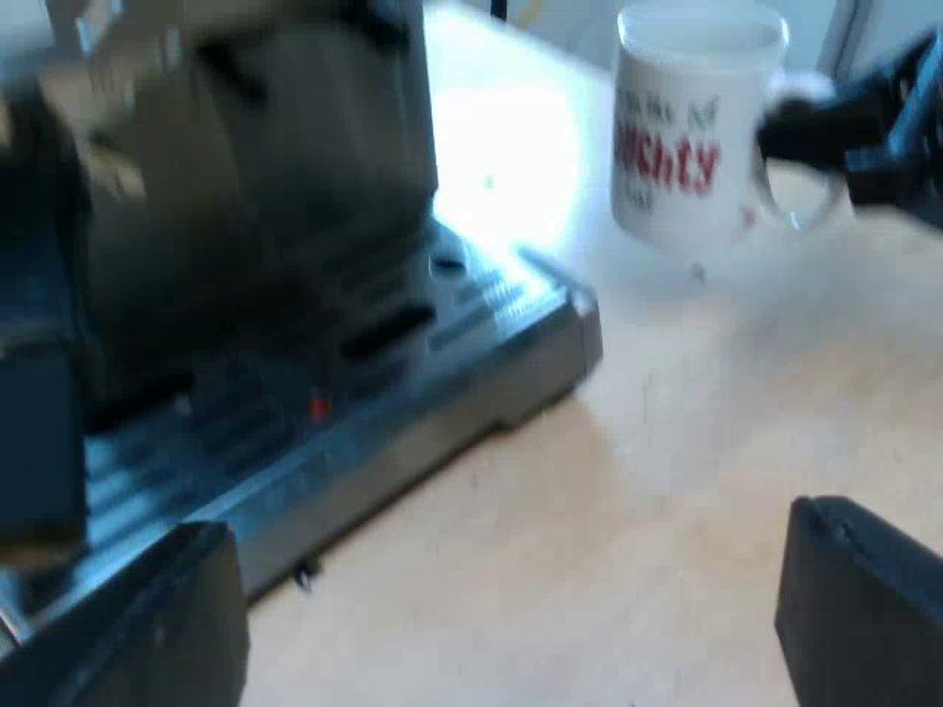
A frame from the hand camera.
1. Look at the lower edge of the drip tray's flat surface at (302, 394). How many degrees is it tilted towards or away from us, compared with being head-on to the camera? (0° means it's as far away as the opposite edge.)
45 degrees towards us
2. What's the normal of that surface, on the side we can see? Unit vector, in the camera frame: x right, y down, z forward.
x=0.05, y=-0.73, z=-0.68
